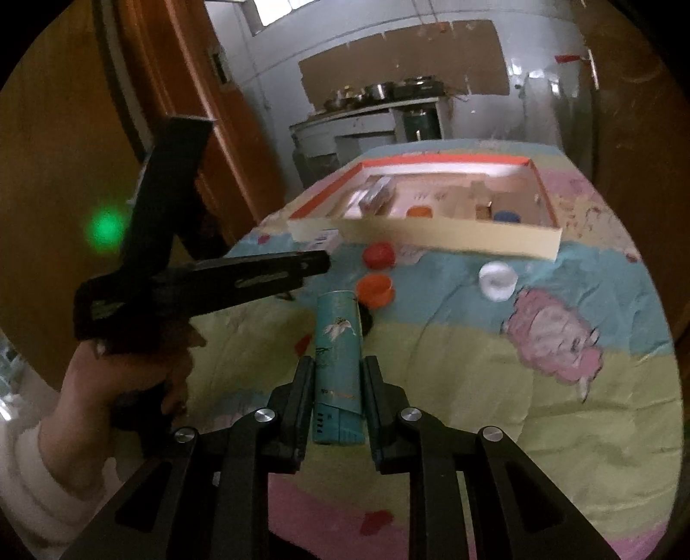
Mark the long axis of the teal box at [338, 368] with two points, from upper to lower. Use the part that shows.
[338, 290] and [338, 445]
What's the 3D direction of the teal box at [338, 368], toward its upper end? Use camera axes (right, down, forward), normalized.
x=-0.02, y=-0.69, z=0.73
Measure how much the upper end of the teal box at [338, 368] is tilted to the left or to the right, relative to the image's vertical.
0 deg
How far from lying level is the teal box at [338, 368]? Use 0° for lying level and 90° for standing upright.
6 deg
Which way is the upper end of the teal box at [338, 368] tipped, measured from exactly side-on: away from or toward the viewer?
away
